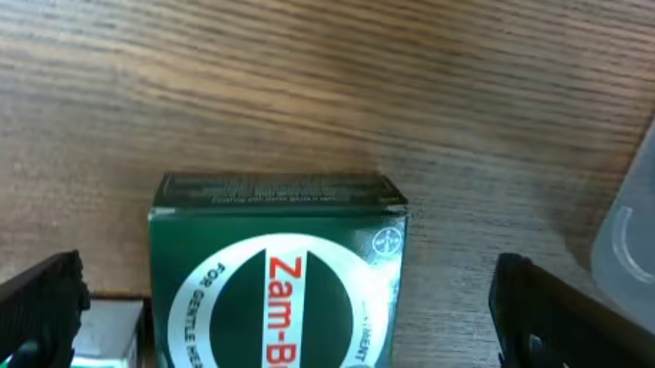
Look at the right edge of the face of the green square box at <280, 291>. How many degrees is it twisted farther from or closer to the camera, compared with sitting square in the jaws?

4° farther from the camera

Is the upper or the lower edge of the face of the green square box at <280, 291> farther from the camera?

The lower edge

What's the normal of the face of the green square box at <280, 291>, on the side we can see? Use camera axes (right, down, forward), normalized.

[0.14, 0.38, -0.91]

